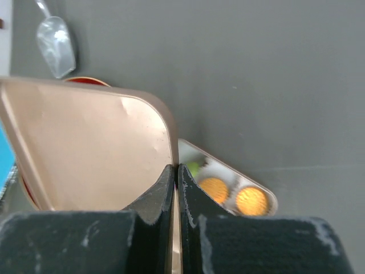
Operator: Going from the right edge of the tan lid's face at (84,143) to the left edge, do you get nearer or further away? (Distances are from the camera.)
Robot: further away
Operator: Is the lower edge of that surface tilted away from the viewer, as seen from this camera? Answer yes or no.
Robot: yes
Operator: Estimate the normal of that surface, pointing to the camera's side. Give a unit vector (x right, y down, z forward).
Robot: (-0.40, 0.39, -0.83)
